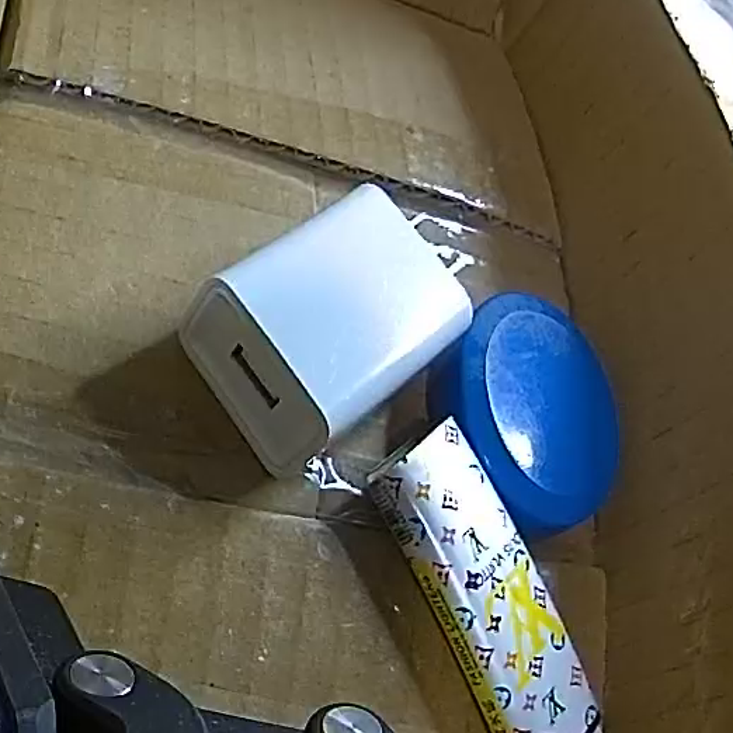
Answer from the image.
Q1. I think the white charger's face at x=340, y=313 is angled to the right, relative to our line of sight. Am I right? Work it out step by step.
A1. Normal (right, down, forward): (0.50, -0.46, -0.74)
Result: Yep.

